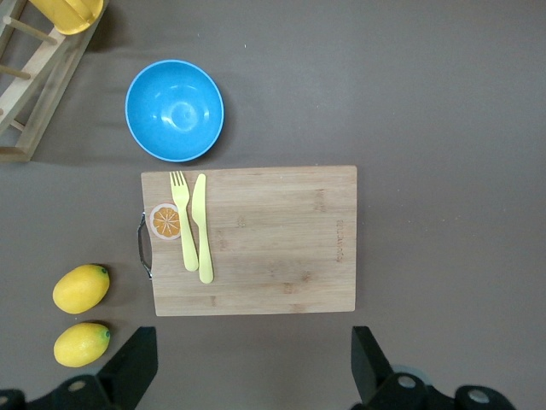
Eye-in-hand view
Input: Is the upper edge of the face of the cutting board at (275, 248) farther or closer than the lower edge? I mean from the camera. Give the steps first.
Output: Normal (right, down, forward): x=-0.01, y=0.17, z=-0.99
Result: Closer.
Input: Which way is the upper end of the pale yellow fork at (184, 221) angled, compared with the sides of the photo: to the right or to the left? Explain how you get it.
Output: Ends: upper (177, 171); lower (191, 271)
Result: Left.
